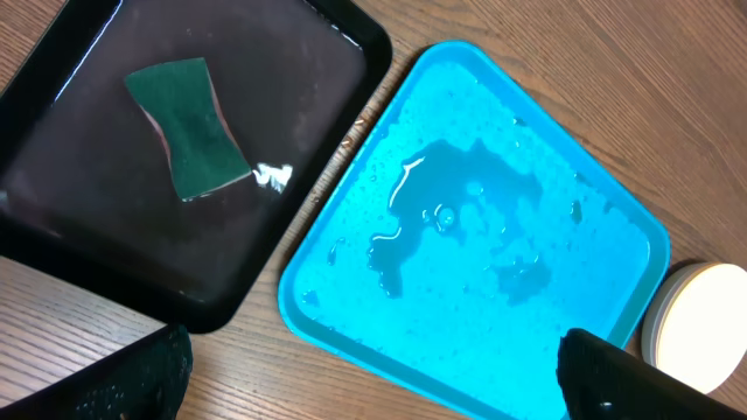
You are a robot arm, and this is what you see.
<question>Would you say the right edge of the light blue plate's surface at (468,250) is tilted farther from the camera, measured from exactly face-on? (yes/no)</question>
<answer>Yes</answer>
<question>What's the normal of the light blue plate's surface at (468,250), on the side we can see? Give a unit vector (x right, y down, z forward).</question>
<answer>(0.32, 0.13, -0.94)</answer>
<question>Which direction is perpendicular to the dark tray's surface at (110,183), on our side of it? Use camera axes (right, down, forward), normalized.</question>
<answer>(0.33, 0.14, -0.93)</answer>
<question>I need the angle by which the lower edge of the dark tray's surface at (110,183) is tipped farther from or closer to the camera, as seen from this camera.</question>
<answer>5° farther</answer>
